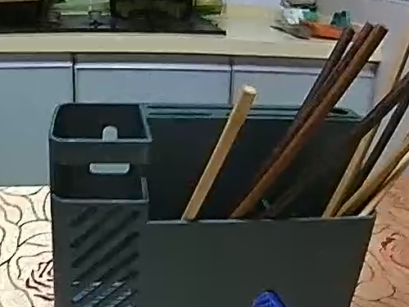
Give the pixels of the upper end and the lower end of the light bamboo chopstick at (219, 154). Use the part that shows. (251, 85) and (186, 221)
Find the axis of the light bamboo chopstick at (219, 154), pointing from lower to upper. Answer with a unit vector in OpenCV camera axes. x=0.33, y=-0.71, z=-0.62
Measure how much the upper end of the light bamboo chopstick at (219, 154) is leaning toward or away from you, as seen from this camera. Toward by 39 degrees.
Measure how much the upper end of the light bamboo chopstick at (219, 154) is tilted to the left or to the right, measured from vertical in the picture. Right by 26 degrees.
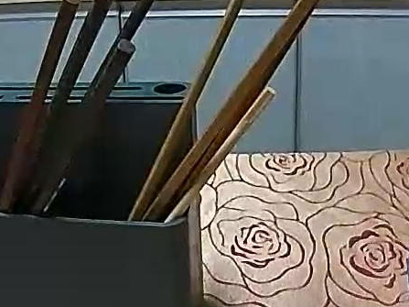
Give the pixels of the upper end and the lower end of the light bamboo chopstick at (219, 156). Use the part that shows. (271, 87) and (167, 223)
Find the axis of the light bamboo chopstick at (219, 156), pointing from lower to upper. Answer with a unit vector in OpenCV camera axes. x=0.54, y=-0.71, z=-0.45
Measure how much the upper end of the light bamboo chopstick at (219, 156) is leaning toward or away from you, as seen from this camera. Toward by 27 degrees.
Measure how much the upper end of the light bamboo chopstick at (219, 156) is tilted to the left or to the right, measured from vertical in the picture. Right by 38 degrees.
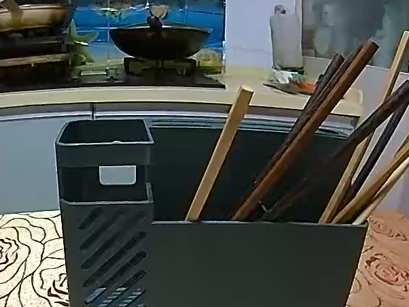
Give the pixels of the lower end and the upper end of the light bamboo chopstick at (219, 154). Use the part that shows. (190, 221) and (248, 86)
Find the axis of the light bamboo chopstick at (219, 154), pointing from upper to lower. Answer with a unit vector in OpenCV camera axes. x=-0.32, y=0.77, z=0.56
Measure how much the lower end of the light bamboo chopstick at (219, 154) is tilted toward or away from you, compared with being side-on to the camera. Away by 34 degrees.
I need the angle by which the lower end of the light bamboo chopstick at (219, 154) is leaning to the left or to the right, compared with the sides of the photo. Left by 23 degrees.
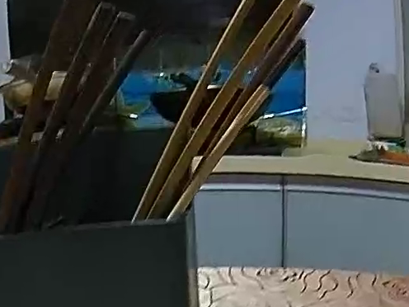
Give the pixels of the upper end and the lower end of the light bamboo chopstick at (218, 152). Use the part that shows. (267, 87) and (170, 220)
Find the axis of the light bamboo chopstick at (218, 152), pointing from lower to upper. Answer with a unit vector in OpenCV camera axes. x=0.55, y=-0.83, z=-0.12
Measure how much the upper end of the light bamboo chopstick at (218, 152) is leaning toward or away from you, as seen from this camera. Toward by 6 degrees.
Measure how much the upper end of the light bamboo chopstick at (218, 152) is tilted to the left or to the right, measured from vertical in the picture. Right by 36 degrees.
